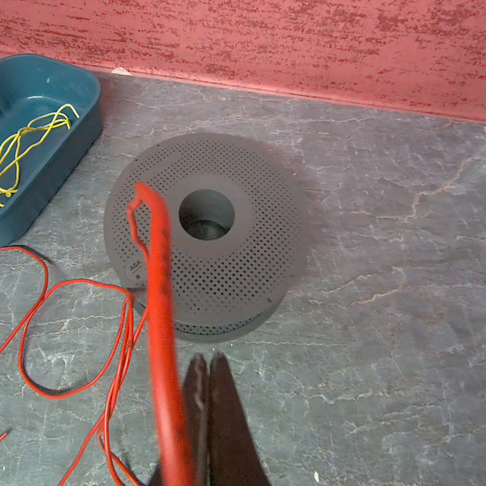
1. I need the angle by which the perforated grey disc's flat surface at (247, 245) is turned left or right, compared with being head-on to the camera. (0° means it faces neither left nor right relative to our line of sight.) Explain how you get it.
Normal (right, down, forward): x=0.13, y=-0.45, z=-0.88
Result: 9° right
